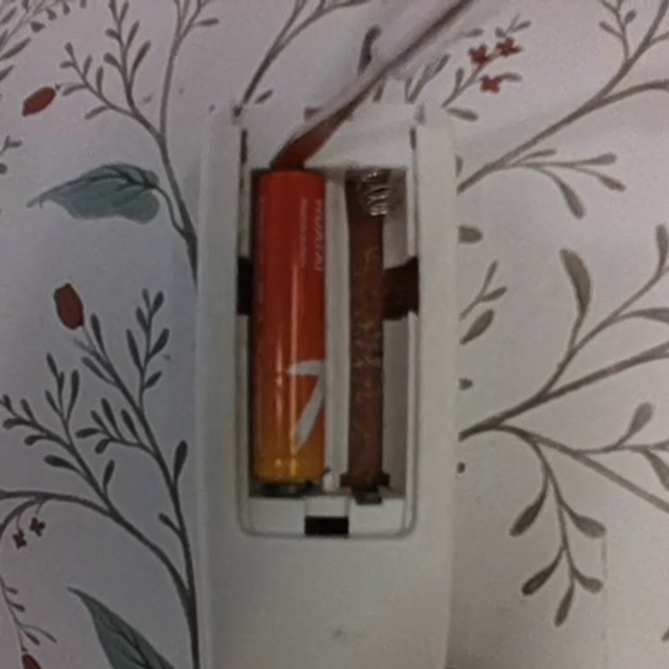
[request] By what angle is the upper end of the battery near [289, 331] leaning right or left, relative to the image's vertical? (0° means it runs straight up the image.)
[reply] right by 1°
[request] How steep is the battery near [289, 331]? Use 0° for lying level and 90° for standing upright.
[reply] 1°
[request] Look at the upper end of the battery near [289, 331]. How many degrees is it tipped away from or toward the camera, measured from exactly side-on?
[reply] away from the camera by 5°
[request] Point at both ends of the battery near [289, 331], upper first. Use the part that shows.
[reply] [294, 170] and [286, 493]
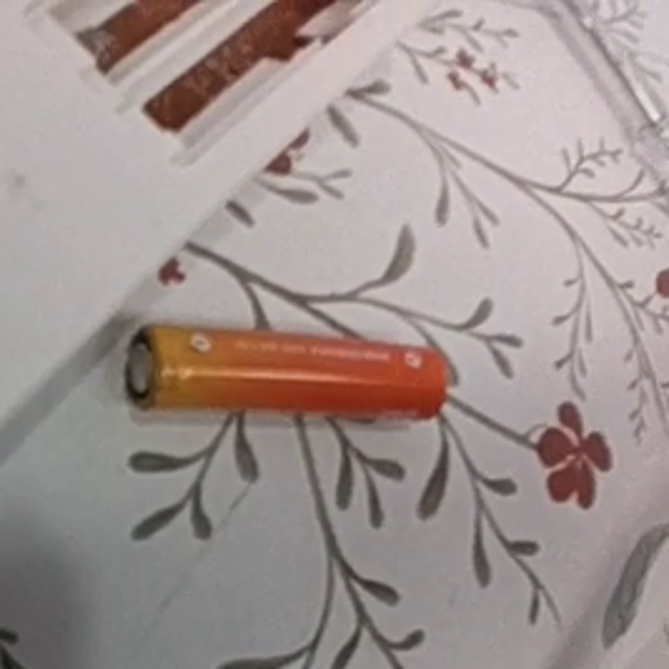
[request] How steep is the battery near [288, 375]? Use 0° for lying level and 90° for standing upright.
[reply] 1°
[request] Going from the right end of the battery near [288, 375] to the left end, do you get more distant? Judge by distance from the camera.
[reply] no
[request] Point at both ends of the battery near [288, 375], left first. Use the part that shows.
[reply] [126, 366] and [449, 389]
